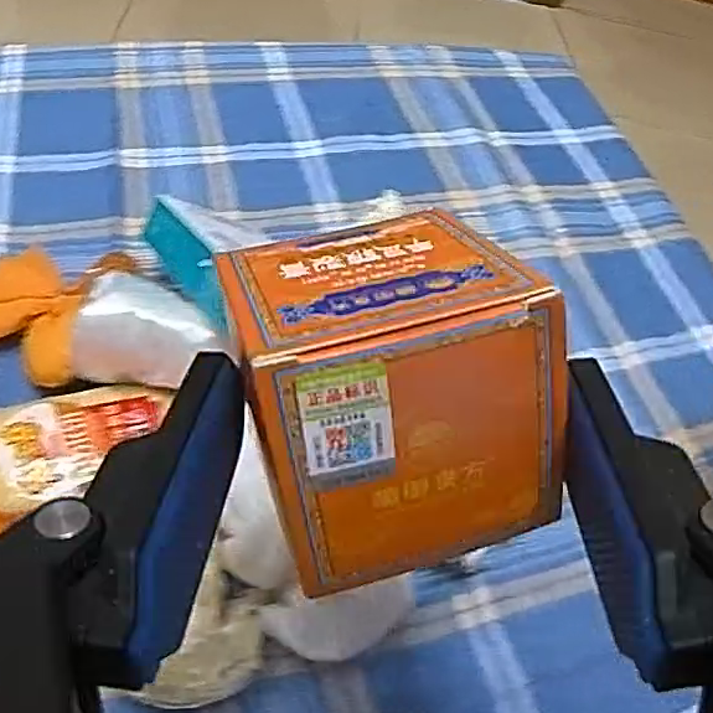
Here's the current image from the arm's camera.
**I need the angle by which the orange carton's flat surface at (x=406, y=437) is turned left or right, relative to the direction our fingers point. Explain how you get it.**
Normal (right, down, forward): (0.21, 0.41, -0.89)
Fingers: (0.05, -0.48, 0.88)
Result: Right by 15°

